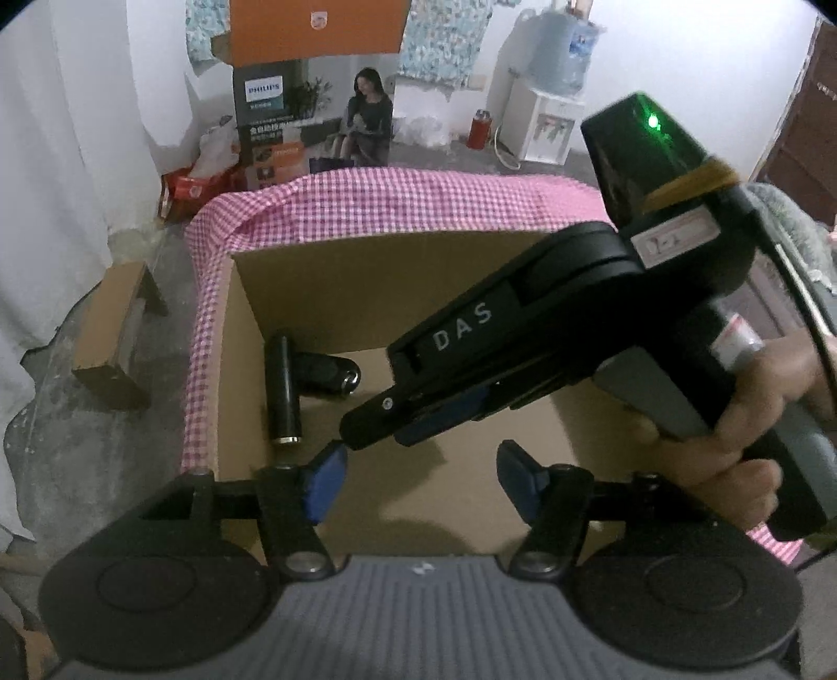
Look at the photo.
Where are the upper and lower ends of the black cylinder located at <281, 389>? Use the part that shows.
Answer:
<277, 334> and <288, 444>
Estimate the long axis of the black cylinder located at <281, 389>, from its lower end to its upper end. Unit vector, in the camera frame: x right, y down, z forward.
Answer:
[-0.22, -0.87, 0.44]
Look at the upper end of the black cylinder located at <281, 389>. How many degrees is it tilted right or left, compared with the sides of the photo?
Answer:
5° left
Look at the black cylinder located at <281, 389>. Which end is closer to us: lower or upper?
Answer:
the lower end
